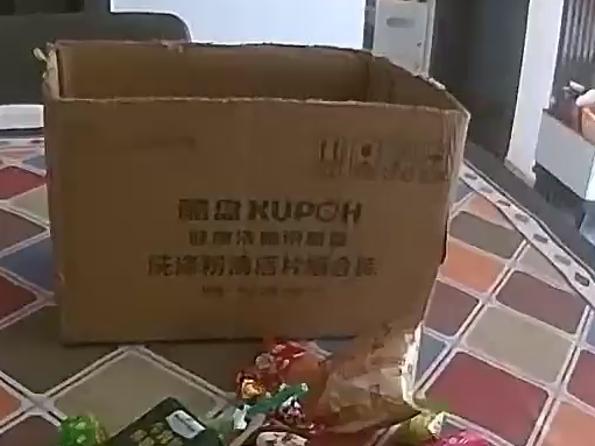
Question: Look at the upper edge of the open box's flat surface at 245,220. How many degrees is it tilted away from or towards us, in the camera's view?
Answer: 27 degrees towards

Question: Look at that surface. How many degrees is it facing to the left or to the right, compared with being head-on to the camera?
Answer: 12 degrees right

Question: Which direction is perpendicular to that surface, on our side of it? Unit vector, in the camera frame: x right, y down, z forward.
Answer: (0.25, 0.45, -0.86)

